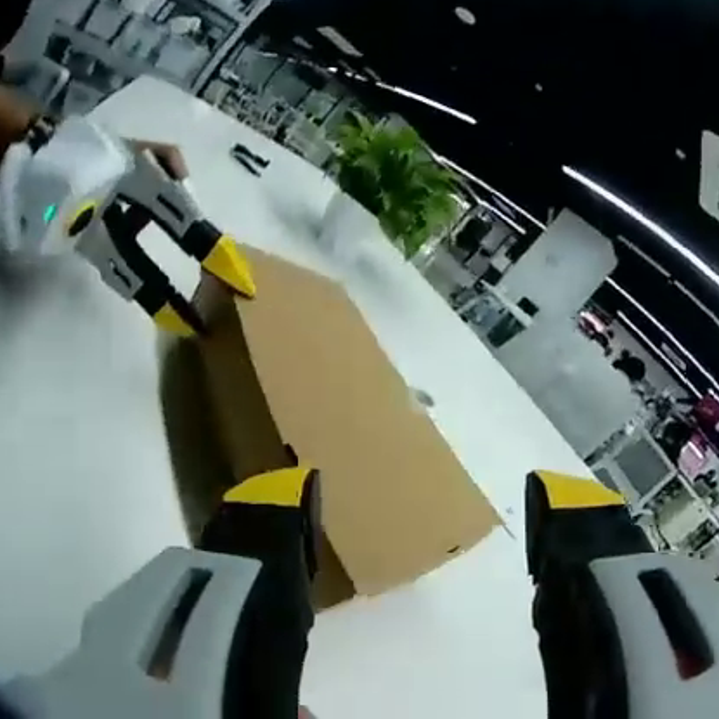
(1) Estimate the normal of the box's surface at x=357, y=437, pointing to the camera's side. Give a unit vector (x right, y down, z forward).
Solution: [0.59, -0.67, -0.46]
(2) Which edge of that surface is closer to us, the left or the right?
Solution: Left.
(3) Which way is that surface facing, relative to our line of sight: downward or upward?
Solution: Up.
